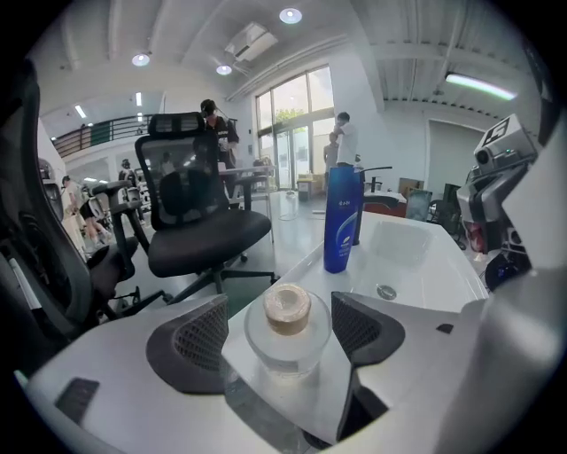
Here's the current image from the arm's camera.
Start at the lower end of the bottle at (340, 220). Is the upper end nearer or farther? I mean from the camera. nearer
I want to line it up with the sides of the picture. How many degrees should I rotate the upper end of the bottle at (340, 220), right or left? turn it 8° left
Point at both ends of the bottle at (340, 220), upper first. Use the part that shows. (346, 166) and (331, 272)
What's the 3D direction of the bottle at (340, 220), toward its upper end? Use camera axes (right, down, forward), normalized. x=-0.01, y=-0.93, z=-0.38
